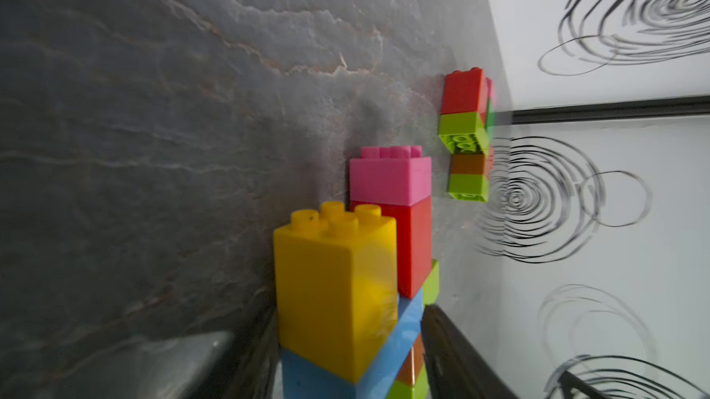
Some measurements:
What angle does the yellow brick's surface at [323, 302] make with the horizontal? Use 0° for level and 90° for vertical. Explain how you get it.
Normal (right, down, forward): (-0.51, 0.15, -0.85)
Up: (0.81, 0.12, -0.58)
Result: 85°
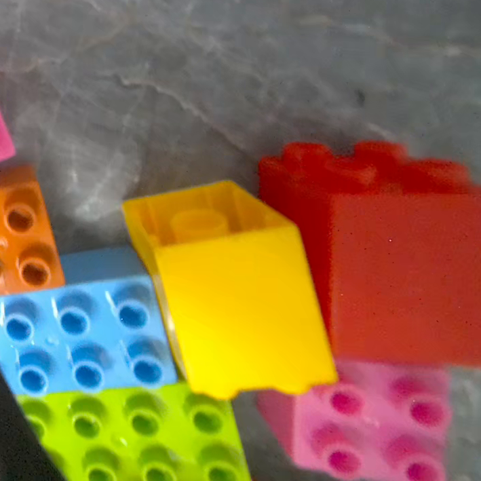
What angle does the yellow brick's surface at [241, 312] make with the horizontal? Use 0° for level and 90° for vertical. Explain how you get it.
Normal (right, down, forward): (0.36, 0.39, -0.85)
Up: (0.37, 0.39, -0.84)
Result: 1°
